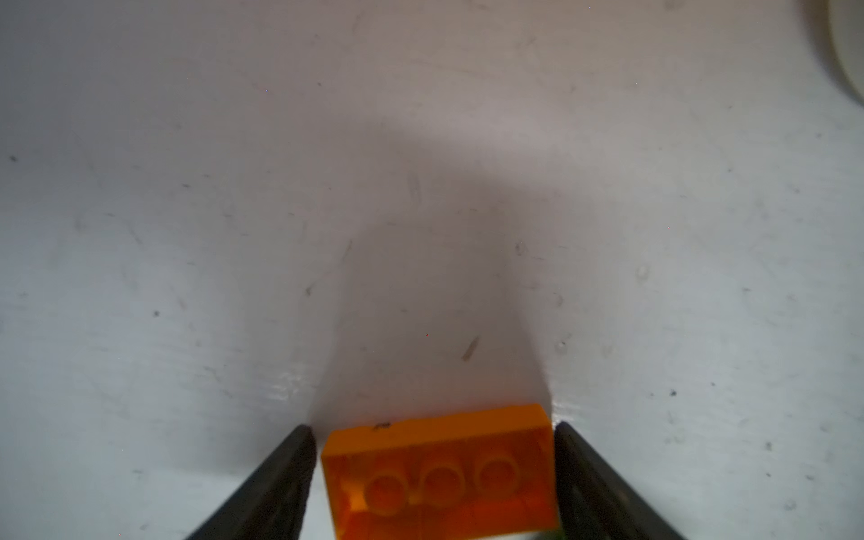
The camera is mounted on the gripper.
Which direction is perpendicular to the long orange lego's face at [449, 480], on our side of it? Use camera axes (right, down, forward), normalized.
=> [0.03, 0.08, -1.00]
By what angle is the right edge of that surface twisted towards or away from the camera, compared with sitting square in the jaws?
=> 1 deg away.
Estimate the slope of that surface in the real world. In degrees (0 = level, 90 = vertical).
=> 6 deg.
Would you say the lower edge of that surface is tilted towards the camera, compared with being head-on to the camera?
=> No.
